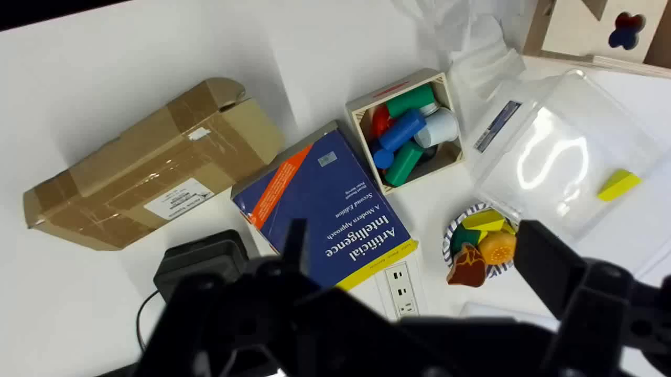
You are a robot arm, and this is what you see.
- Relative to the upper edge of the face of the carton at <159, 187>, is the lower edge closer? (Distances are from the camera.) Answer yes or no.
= no
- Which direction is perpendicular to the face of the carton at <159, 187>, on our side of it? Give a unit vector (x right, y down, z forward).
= (0.37, 0.73, -0.58)
